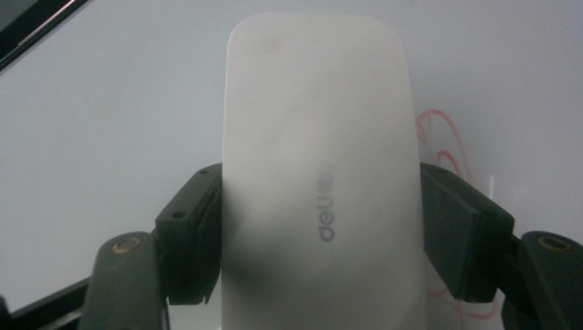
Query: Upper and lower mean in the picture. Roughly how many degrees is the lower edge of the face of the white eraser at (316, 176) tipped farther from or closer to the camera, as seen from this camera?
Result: Closer by 5°.
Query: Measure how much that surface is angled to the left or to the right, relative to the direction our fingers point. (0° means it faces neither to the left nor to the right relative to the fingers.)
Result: Right by 2°.
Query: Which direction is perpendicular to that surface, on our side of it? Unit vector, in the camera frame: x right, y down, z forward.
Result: x=0.03, y=-0.13, z=-0.99
